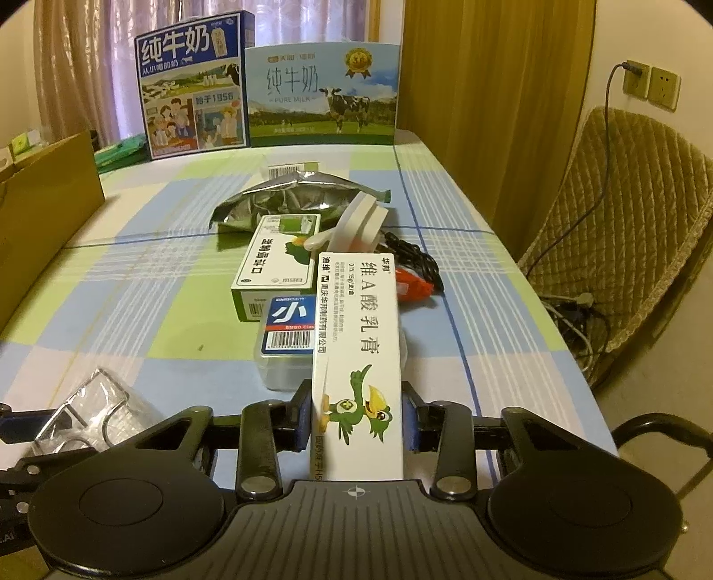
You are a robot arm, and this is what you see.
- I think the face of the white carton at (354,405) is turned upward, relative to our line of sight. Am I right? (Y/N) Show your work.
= Normal (right, down, forward): [0.02, -0.54, -0.84]
Result: Y
